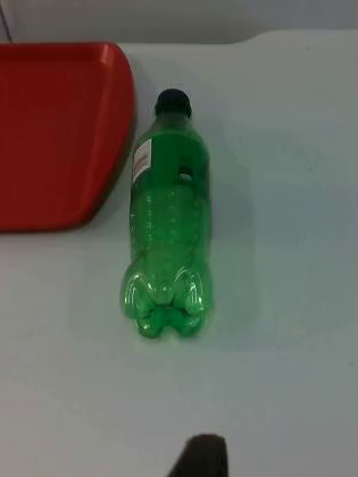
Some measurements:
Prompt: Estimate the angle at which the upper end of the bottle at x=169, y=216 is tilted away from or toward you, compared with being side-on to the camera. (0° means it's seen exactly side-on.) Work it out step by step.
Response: Ends: upper x=173, y=88; lower x=165, y=338
Axis, lower to upper (right, down, forward): x=0.02, y=-0.80, z=0.60
Result: 40 degrees away

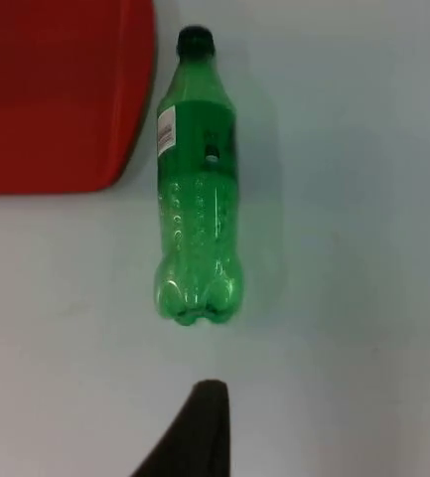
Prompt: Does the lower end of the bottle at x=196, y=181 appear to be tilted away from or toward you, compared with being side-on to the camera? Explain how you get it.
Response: Ends: lower x=199, y=324; upper x=192, y=26
Axis, upper to lower (right, down, forward): x=0.03, y=0.94, z=-0.34
Result: toward

